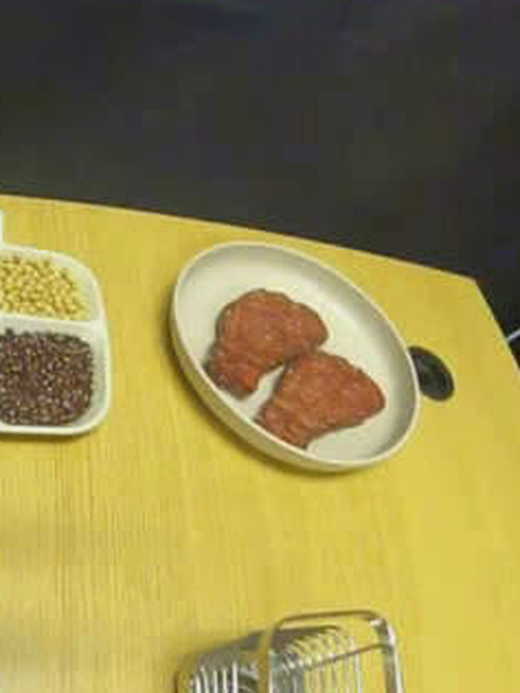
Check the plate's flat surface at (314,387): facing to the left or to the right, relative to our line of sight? to the right
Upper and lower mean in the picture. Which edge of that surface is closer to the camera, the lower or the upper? the lower edge
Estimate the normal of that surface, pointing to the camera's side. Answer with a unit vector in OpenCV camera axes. [0.43, -0.59, -0.68]
